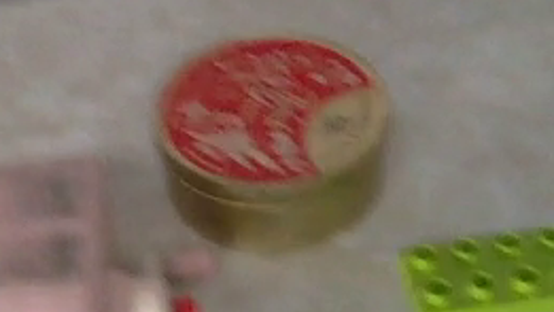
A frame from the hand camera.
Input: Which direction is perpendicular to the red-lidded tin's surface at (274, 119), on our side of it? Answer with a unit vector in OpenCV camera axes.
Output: x=-0.04, y=-0.69, z=-0.73
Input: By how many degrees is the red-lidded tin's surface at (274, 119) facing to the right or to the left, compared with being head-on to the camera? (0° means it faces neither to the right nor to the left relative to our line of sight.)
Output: Left by 4 deg
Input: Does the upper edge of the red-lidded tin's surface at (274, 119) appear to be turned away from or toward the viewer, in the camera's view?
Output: Away
